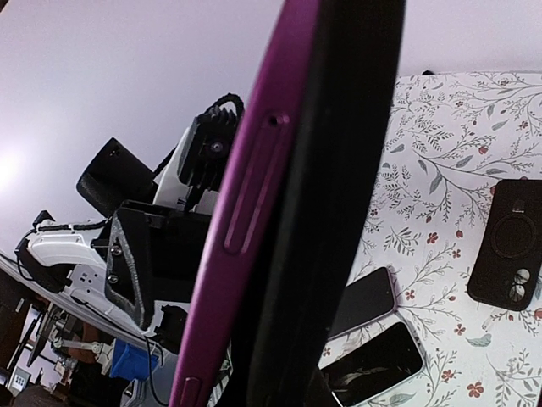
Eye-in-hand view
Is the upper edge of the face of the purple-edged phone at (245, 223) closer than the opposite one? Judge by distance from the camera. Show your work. Normal (right, down, forward): [-0.07, 0.21, -0.98]
Result: yes
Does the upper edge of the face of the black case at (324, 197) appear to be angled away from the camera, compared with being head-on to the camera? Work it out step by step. Normal (right, down, forward): [-0.02, 0.19, -0.98]
Result: no
